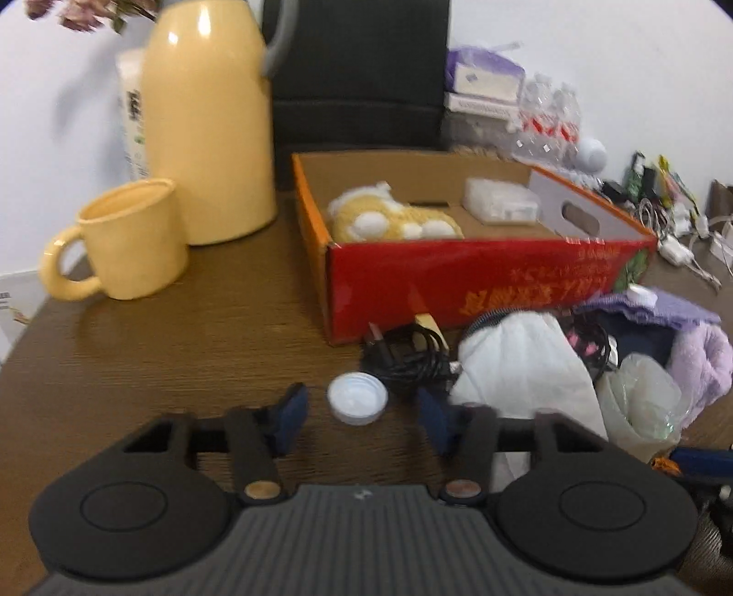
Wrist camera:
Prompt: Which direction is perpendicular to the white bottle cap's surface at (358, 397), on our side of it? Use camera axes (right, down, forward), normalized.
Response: (0.02, -0.64, -0.77)

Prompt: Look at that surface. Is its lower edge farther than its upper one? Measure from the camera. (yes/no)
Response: no

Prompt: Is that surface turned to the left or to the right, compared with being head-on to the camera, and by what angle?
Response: 0 deg

